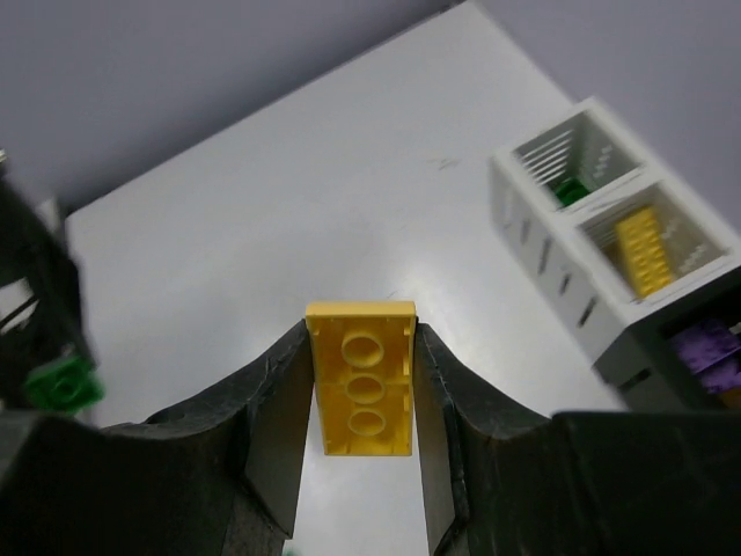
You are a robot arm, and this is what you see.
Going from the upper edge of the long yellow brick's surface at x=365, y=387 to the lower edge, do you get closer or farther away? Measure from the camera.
Farther away.
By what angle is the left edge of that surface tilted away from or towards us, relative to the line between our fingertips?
Away by 1°.
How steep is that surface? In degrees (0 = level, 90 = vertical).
54°.
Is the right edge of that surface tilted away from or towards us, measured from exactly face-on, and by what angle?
Towards by 4°.
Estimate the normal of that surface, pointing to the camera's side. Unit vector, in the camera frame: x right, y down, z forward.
x=-0.04, y=0.48, z=-0.87
